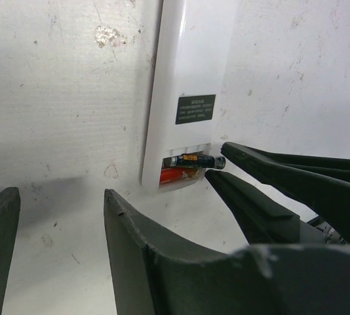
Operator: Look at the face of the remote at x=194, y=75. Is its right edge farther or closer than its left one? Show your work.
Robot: Normal (right, down, forward): [0.75, 0.29, -0.60]
Result: Farther.
